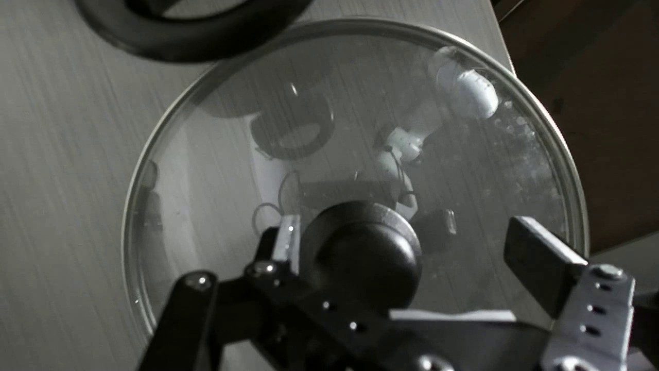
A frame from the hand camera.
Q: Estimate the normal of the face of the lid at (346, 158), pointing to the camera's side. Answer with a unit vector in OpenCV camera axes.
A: x=-0.01, y=0.04, z=-1.00
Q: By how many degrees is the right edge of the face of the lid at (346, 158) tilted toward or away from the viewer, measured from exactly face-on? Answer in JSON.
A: {"direction": "away", "degrees": 2}
